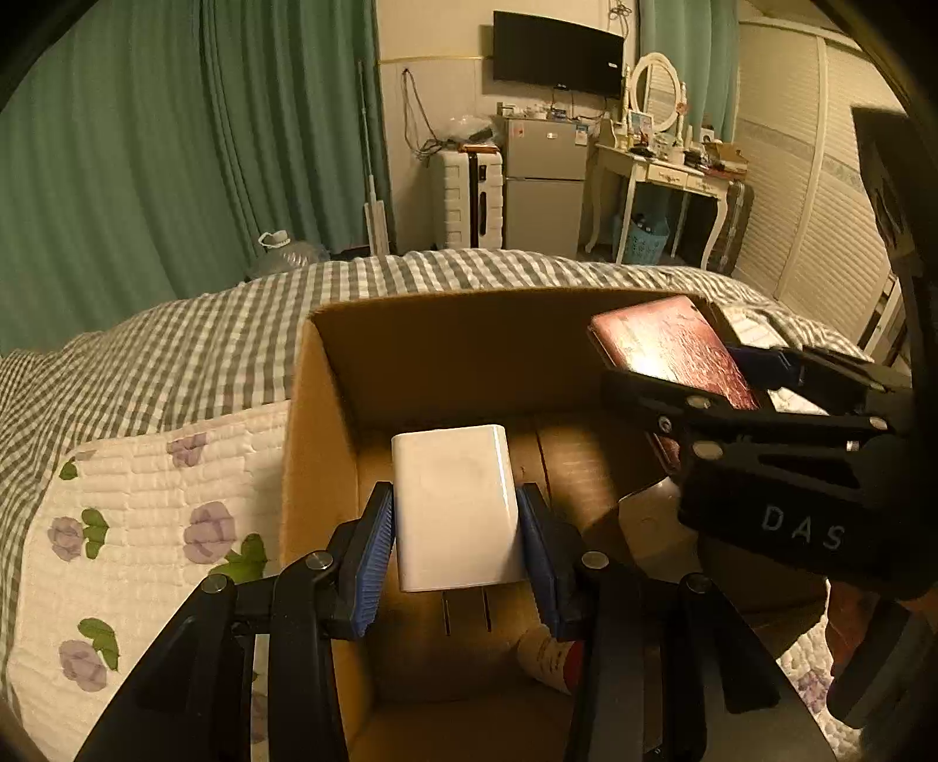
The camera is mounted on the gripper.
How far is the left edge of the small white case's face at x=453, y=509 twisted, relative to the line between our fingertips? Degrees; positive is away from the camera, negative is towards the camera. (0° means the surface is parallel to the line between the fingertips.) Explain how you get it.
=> Normal (right, down, forward): x=0.03, y=-0.52, z=-0.85
Line between the fingertips: x=1.00, y=0.01, z=0.05
Result: 1
